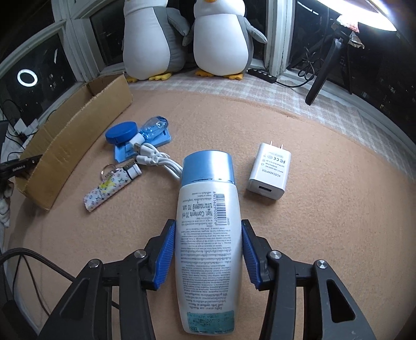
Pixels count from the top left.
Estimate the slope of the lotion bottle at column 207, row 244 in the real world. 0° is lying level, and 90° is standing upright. 7°
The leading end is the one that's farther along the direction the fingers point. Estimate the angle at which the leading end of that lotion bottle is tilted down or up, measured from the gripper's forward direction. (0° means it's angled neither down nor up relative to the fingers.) Up by 52°
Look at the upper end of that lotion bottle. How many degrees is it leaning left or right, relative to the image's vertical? Right by 1°
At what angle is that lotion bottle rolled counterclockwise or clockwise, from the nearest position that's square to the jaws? Clockwise by 1°
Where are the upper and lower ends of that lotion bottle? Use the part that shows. column 208, row 150 and column 205, row 335
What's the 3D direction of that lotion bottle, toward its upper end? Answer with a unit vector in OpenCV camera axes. (0.01, -0.89, 0.46)
